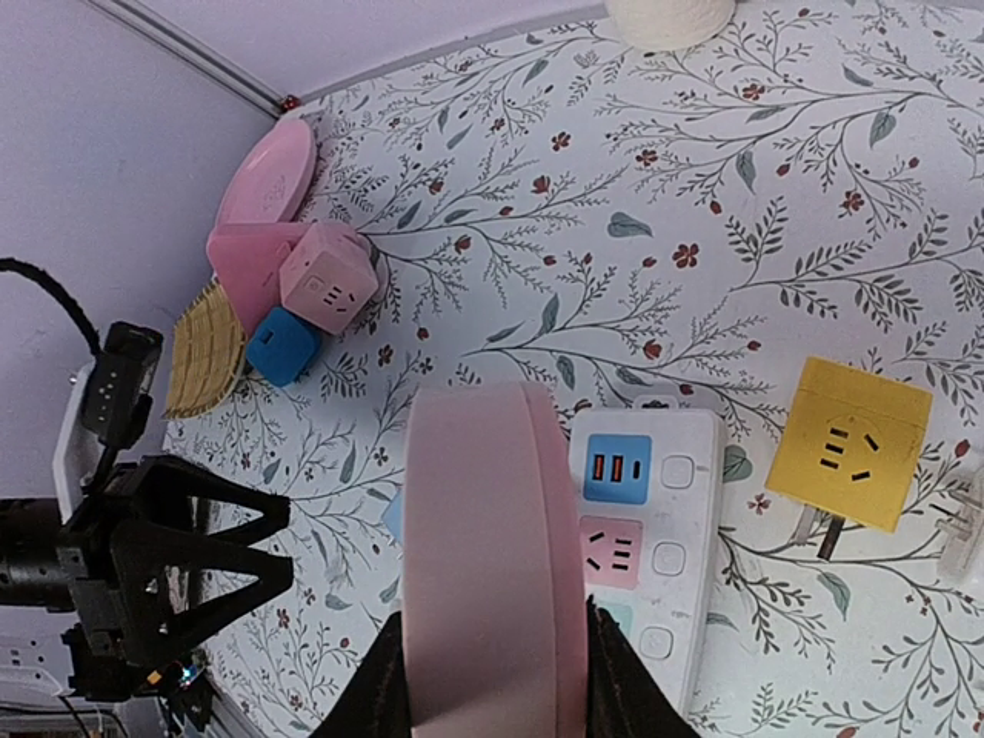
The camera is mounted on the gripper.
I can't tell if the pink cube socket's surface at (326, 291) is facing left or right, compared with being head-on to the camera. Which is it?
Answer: Right
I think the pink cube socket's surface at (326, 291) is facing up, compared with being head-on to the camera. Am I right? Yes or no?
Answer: No
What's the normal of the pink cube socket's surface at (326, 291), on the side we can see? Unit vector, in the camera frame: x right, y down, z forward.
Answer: (0.39, 0.59, -0.71)
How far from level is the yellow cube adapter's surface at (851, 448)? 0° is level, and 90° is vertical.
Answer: 1 degree
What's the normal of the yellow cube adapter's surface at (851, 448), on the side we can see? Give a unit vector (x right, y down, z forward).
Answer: (-0.55, -0.25, -0.80)
